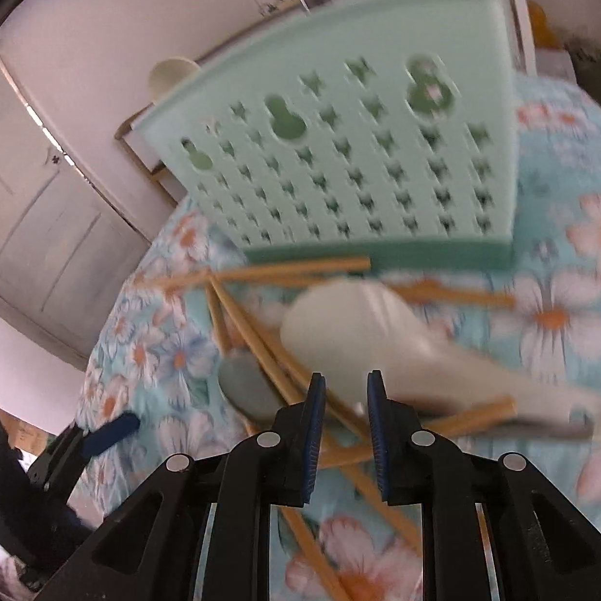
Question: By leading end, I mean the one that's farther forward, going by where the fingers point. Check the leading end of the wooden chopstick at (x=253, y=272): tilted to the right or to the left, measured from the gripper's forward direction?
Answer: Left

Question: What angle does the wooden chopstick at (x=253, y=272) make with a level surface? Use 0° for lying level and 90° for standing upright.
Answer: 1 degree

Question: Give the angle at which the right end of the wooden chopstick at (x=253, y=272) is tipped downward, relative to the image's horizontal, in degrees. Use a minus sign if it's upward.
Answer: -6

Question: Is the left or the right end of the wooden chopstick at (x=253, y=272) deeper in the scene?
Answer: Left

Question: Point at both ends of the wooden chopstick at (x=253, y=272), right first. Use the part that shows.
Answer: (x=370, y=263) and (x=137, y=287)

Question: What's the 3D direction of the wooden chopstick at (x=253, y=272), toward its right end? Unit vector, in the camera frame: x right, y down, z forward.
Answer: [0.84, -0.02, -0.54]

